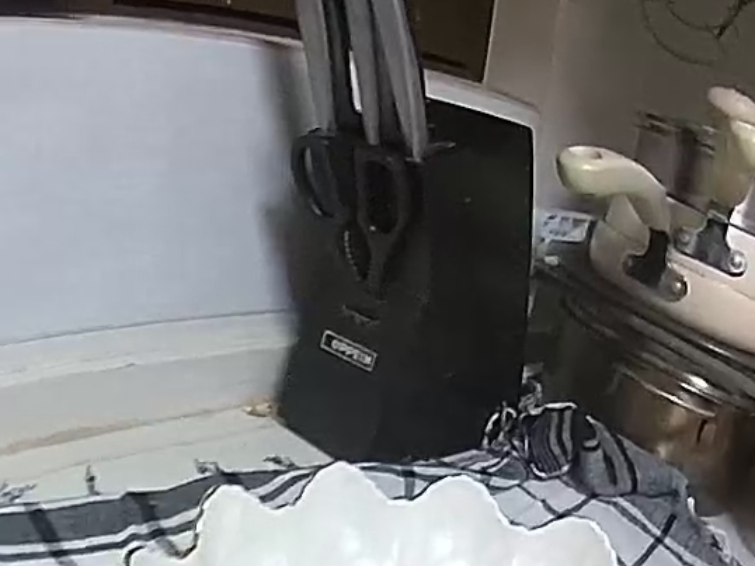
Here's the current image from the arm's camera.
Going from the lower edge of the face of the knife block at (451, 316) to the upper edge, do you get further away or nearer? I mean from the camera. nearer
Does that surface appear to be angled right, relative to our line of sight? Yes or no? yes
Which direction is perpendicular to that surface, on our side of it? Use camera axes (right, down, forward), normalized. [0.69, 0.33, -0.64]
